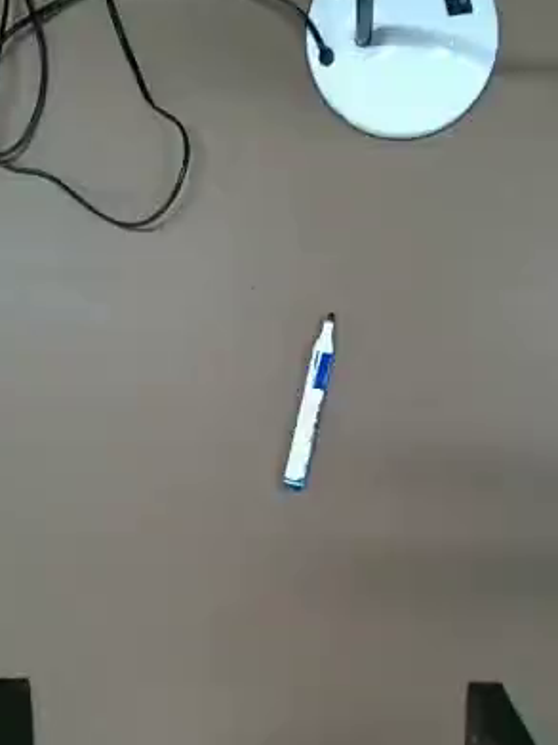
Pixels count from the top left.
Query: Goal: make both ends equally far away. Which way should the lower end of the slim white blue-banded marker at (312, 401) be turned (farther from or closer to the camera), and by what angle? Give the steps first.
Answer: Ends: lower (292, 488); upper (332, 313)
Axis, upper to lower (right, down, forward): x=-0.22, y=0.98, z=0.01
Result: turn it closer to the camera by 2°
